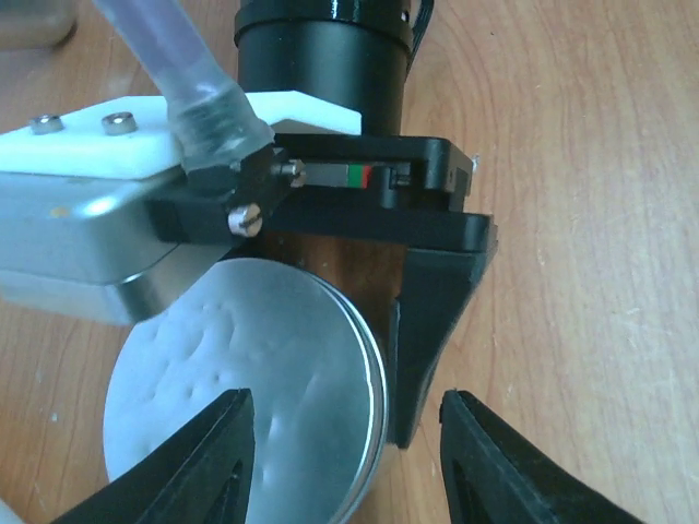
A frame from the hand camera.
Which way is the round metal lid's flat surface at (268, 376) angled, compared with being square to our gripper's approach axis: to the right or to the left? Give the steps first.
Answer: Normal (right, down, forward): (-0.24, -0.31, -0.92)
Fingers: (0.00, -0.41, 0.91)
Result: left
